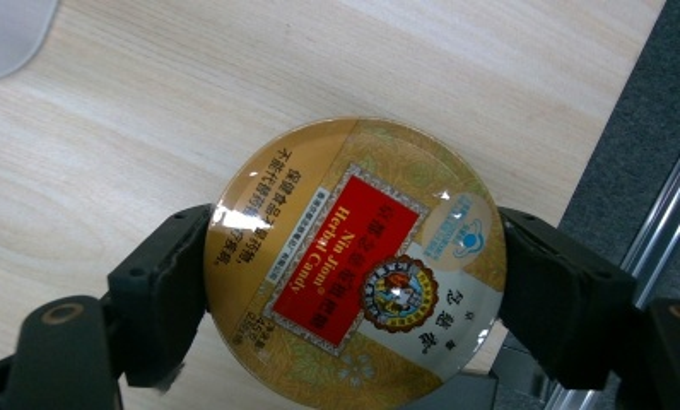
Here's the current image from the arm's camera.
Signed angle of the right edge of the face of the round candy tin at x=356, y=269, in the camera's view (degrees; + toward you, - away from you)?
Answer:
-7
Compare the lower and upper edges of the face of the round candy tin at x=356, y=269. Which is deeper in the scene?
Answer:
lower
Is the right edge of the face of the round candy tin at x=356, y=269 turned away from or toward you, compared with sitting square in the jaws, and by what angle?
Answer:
1° away
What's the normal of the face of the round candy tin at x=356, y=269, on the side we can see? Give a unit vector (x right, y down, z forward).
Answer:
x=0.08, y=0.08, z=-0.99
